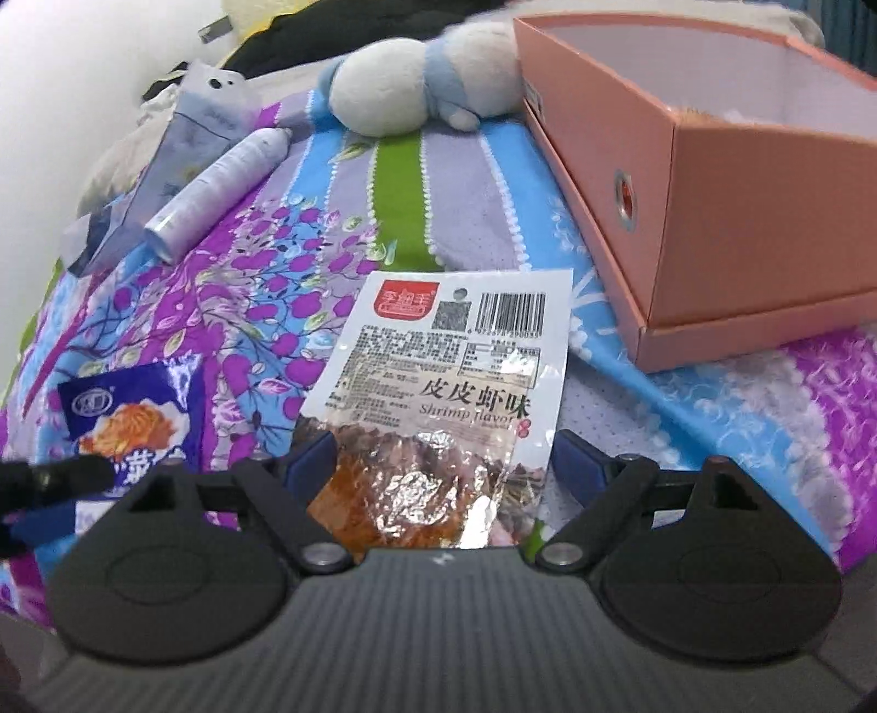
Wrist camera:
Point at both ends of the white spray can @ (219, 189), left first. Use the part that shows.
(155, 253) and (288, 131)
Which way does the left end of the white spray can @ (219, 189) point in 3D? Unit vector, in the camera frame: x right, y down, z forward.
[-0.39, 0.79, -0.47]
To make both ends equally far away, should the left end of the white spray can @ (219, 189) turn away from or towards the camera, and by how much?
Turn it away from the camera by 29 deg
